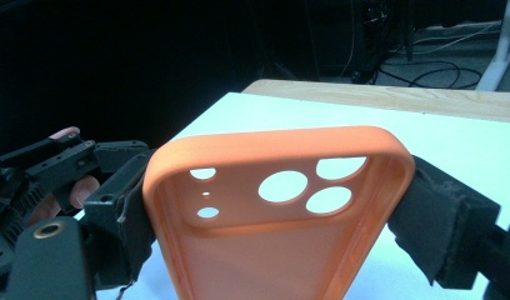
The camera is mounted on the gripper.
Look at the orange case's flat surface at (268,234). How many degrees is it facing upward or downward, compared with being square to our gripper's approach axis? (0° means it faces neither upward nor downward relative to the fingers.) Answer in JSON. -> {"direction": "down", "degrees": 15}
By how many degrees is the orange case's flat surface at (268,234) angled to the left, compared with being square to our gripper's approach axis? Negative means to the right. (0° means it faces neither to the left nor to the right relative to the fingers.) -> -4
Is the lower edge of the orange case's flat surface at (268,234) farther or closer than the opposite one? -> farther
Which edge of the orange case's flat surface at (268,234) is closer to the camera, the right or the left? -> the left edge
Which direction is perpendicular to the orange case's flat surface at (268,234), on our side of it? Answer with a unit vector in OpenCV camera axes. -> [0.10, 0.55, -0.83]
